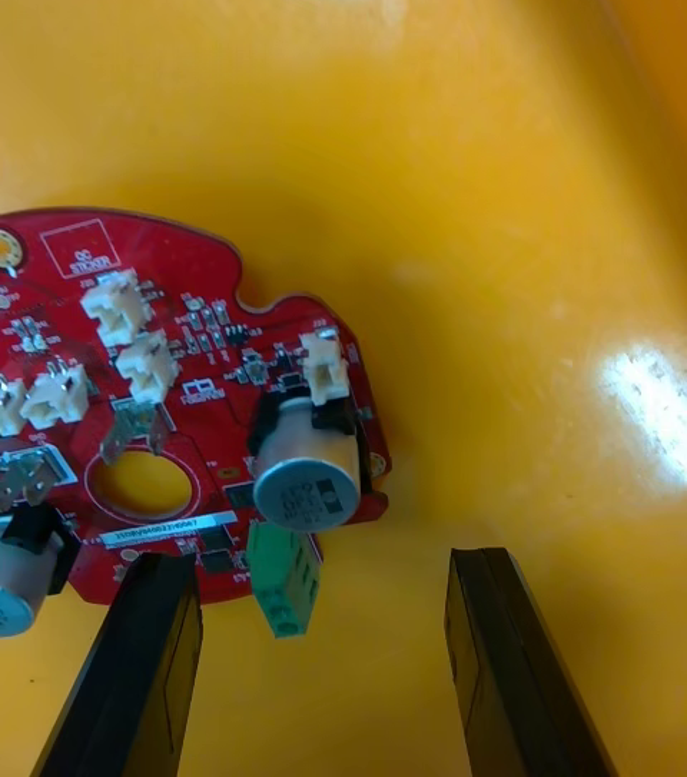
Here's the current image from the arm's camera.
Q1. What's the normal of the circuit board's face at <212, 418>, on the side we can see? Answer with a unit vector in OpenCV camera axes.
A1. x=0.03, y=0.58, z=-0.81

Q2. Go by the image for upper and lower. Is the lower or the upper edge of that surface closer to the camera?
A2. Upper.

